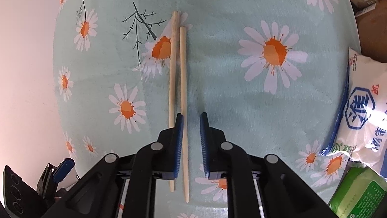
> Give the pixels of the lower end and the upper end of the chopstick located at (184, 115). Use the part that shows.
(187, 202) and (183, 26)
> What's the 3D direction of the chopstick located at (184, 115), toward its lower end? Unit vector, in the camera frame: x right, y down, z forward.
(0.01, 0.97, 0.26)
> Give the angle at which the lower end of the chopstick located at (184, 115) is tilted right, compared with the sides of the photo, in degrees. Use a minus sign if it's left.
1
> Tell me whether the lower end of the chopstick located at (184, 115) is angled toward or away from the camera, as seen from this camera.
away
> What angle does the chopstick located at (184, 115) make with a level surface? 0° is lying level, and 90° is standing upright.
1°
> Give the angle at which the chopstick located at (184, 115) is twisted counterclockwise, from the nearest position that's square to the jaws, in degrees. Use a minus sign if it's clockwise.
1
